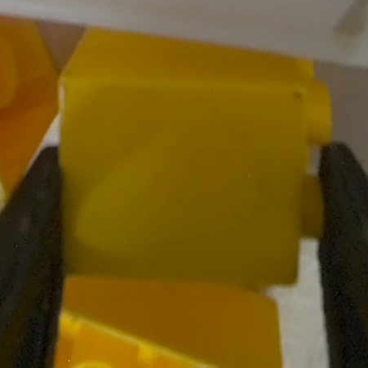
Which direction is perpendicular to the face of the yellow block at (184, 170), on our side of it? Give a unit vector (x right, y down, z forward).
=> x=-0.05, y=0.49, z=-0.87
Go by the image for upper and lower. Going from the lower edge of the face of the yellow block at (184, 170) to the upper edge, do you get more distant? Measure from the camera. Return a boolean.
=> False
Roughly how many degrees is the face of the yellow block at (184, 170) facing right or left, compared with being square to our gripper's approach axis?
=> Left by 3 degrees
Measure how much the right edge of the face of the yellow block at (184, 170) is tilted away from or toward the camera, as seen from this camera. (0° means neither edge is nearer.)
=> Toward by 3 degrees
